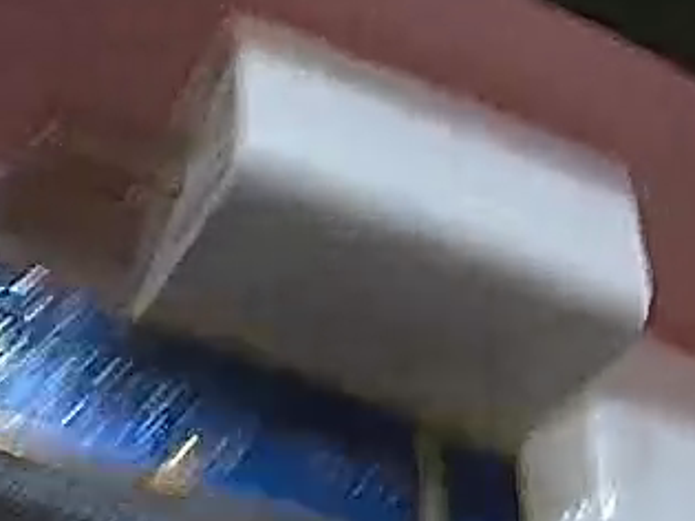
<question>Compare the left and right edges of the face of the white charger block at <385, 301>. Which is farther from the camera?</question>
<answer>right</answer>
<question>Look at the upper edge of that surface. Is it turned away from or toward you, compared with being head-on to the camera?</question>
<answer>toward</answer>
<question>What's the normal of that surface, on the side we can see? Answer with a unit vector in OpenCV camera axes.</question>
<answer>x=0.09, y=0.69, z=-0.72</answer>
